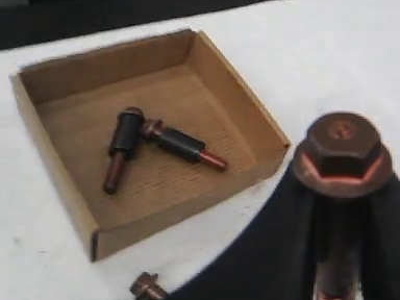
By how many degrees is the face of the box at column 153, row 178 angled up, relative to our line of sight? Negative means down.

35

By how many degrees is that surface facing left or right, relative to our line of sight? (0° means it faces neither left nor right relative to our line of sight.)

4° right

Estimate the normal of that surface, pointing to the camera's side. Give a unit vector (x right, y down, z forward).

(0.12, -0.61, -0.78)

